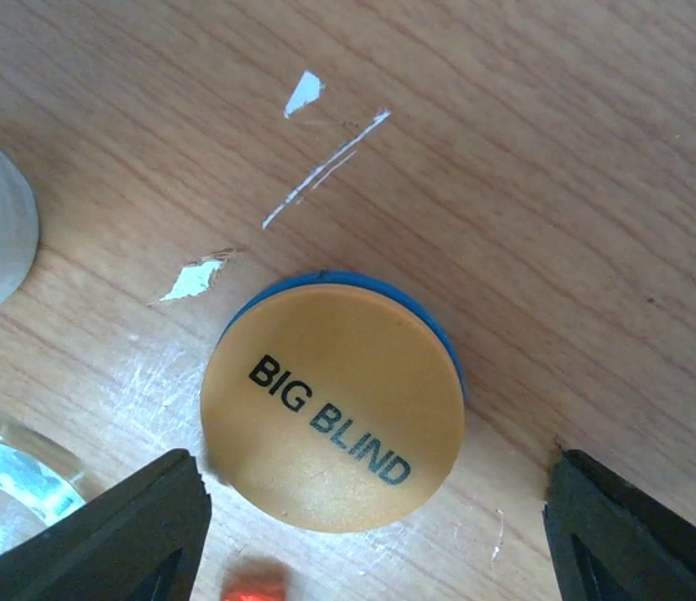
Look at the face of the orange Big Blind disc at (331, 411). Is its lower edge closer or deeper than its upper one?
Deeper.
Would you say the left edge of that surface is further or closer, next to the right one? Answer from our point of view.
Further.
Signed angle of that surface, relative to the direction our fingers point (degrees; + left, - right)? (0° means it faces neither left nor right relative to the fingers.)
3
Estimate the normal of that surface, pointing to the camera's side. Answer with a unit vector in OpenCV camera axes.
x=-0.11, y=0.23, z=-0.97
